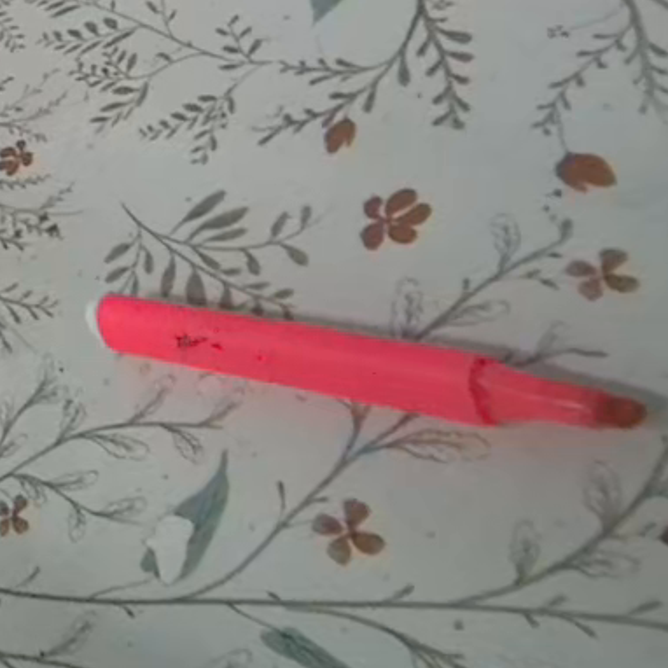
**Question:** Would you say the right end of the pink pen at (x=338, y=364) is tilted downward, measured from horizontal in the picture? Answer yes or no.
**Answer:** Yes.

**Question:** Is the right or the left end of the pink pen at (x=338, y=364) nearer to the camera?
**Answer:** The right end.

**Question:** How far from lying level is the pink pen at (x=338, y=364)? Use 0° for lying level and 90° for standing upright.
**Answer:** 2 degrees.

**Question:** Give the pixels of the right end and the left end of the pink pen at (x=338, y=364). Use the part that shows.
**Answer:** (x=644, y=420) and (x=94, y=319)

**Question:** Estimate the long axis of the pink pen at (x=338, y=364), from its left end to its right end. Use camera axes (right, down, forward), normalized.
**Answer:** [0.86, 0.08, -0.50]

